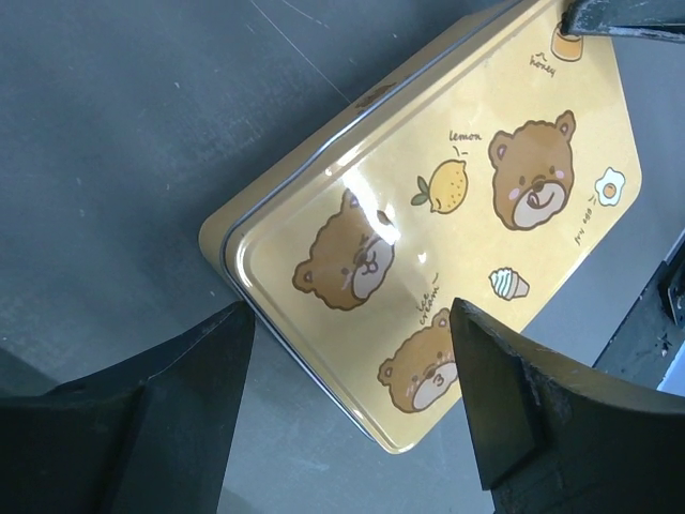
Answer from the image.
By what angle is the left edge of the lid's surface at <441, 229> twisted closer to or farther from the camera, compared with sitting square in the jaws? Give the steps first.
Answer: Normal (right, down, forward): (0.46, 0.18, -0.87)
Line between the fingertips: (1.00, 0.00, -0.03)
Result: 29 deg closer
